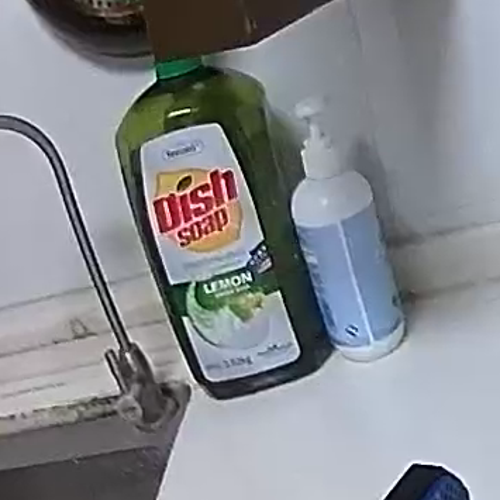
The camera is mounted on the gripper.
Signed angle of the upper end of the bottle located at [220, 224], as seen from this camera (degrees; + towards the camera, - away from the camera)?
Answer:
17
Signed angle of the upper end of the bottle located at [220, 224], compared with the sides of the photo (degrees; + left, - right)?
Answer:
14
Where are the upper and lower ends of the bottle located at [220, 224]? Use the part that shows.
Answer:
[186, 55] and [268, 389]
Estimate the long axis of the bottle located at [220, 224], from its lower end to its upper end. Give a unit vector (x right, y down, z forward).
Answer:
(-0.25, -0.91, -0.32)
